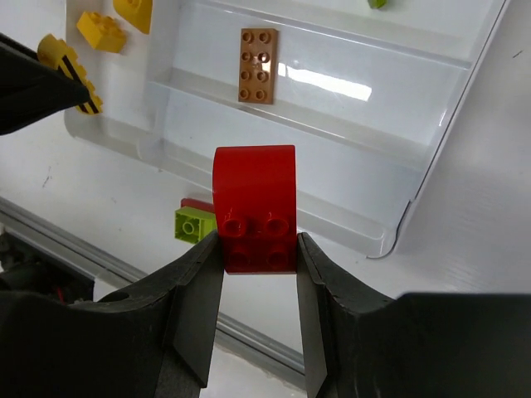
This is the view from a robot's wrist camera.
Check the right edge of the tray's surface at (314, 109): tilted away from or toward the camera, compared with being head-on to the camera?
toward

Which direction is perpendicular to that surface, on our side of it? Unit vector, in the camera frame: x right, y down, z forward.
[-0.39, 0.26, -0.88]

